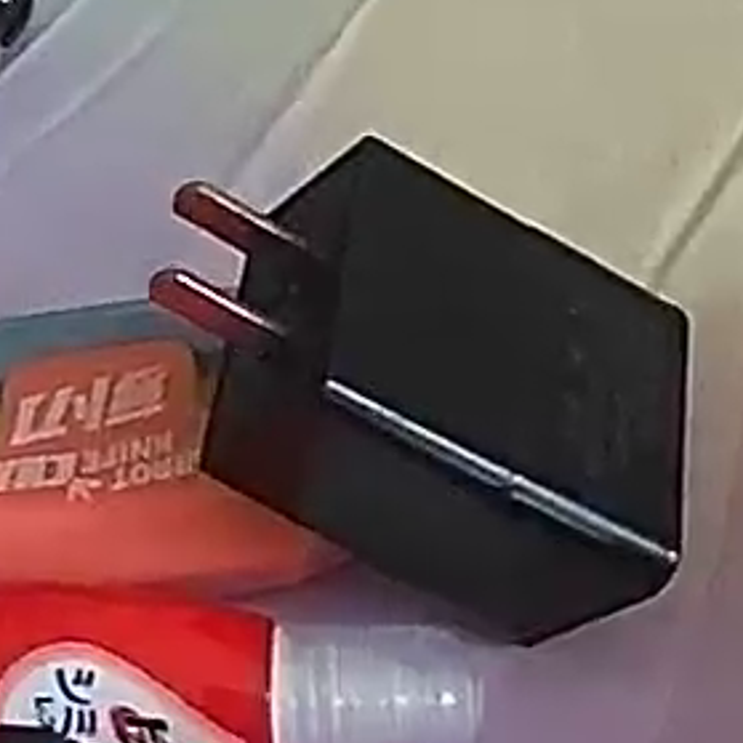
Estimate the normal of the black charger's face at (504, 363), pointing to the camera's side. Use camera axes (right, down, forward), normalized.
x=0.53, y=-0.40, z=-0.75

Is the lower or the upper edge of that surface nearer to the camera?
the lower edge

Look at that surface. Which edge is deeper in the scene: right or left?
the right edge

